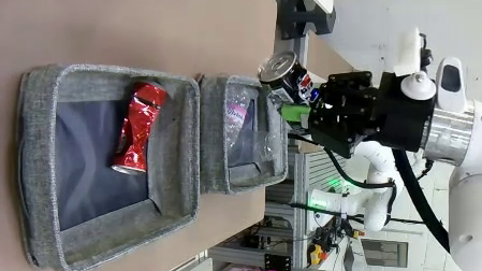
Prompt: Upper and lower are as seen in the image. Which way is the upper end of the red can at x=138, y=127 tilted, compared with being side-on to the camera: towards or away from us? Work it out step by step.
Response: Ends: upper x=152, y=82; lower x=125, y=172
Axis, lower to upper (right, down, forward): [0.24, -0.94, 0.26]
Result: away from us

